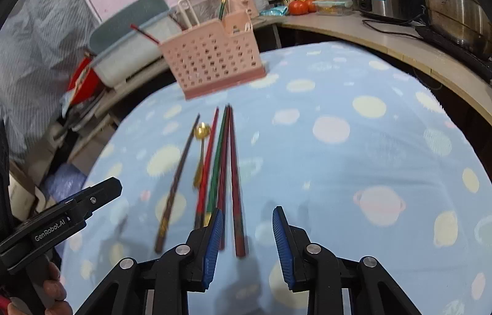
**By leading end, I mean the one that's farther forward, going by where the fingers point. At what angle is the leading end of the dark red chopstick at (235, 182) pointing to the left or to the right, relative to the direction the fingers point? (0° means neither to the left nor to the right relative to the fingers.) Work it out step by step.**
Ends: upper (230, 107); lower (241, 257)
Axis, lower to upper (right, down, forward): (-0.09, -0.71, 0.69)
Fingers: (0.01, -0.21, 0.98)
Result: left by 6 degrees

